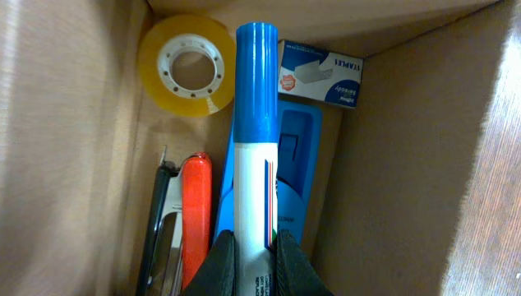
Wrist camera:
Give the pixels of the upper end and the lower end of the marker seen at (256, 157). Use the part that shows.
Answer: (255, 23) and (257, 295)
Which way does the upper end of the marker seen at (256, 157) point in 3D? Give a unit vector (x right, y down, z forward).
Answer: x=-0.01, y=-1.00, z=0.02
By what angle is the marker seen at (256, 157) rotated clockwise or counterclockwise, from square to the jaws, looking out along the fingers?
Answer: counterclockwise by 1°
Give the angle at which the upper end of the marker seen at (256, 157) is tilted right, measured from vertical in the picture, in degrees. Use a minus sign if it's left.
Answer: 0
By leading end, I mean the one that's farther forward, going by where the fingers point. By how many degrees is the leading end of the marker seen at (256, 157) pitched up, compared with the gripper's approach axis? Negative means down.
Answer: 63
